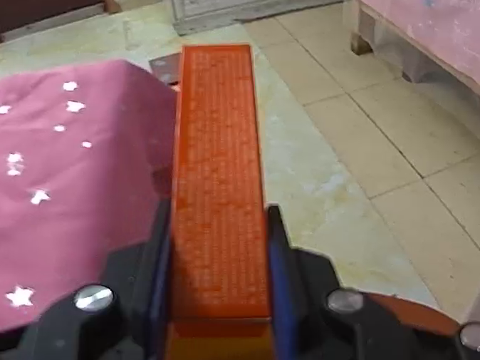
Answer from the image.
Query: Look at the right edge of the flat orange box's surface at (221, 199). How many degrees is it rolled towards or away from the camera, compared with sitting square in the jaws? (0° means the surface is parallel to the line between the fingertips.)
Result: 2° towards
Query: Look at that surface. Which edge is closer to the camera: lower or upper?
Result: lower
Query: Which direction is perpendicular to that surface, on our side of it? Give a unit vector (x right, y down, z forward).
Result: (0.02, -0.50, -0.86)
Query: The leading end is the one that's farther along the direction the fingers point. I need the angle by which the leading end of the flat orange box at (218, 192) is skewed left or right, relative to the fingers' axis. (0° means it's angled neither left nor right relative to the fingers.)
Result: 1° left
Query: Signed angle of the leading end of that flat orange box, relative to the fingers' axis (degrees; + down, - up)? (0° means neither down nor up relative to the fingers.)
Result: -36
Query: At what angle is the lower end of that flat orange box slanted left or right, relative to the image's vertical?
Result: 1° right
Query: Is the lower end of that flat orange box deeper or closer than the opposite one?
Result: closer
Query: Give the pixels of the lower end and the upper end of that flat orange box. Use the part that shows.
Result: (221, 337) and (215, 45)
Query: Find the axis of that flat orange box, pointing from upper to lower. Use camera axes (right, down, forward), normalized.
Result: (0.04, 0.86, -0.50)
